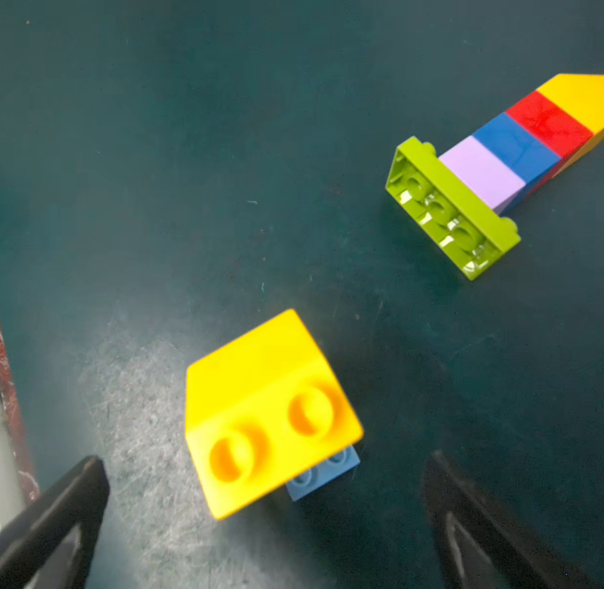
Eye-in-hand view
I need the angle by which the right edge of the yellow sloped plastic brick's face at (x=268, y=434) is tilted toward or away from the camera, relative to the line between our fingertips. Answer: 8 degrees toward
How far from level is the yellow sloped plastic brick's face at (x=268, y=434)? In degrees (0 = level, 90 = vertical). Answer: 1 degree
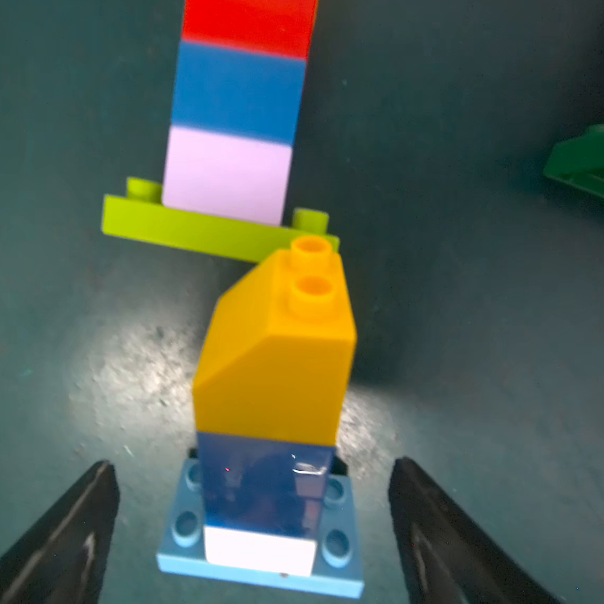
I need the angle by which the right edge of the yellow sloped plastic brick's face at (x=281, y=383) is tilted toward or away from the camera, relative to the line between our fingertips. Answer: 8 degrees toward
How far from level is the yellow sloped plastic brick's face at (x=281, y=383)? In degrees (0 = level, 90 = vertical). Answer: 17 degrees
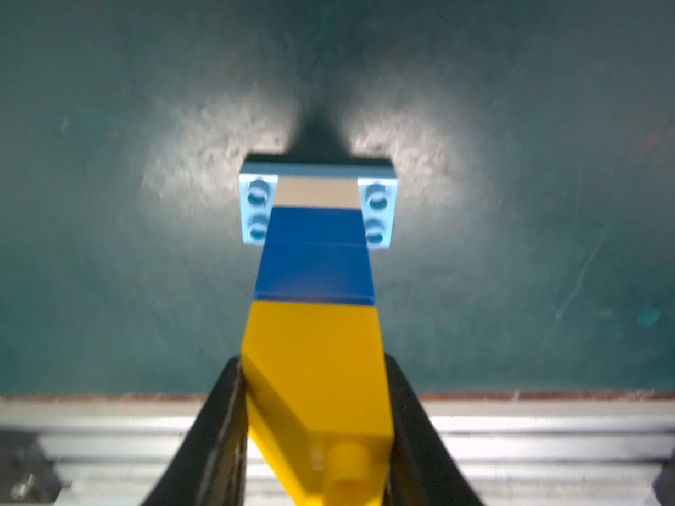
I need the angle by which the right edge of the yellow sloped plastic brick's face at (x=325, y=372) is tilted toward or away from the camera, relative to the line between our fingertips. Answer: 2 degrees toward
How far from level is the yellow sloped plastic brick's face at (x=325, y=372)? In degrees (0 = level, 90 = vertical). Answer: 86 degrees
